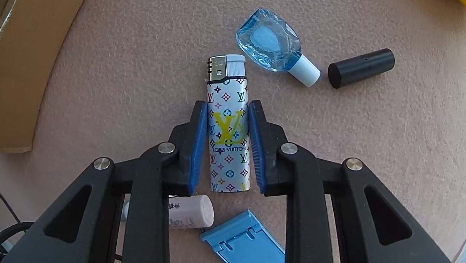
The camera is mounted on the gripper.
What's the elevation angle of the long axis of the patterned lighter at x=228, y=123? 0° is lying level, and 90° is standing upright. 4 degrees
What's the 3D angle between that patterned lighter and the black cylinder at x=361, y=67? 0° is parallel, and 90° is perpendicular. 80 degrees
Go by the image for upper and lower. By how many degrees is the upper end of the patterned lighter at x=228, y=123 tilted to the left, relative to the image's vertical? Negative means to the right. 1
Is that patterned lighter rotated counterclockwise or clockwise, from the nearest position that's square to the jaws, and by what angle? counterclockwise by 2 degrees
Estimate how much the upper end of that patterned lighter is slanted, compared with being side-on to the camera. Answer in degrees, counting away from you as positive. -8
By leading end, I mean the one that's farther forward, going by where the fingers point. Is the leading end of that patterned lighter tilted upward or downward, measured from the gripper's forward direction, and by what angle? upward by 63 degrees
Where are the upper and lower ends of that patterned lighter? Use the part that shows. x=227, y=54 and x=230, y=192
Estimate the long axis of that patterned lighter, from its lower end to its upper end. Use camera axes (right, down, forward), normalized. [-0.03, -0.99, -0.16]
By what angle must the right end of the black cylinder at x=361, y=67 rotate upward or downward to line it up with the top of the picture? turn it downward by 18 degrees
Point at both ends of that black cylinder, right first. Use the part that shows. x=394, y=56 and x=328, y=78
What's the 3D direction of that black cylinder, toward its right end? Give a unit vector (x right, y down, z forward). [0.98, -0.21, -0.01]
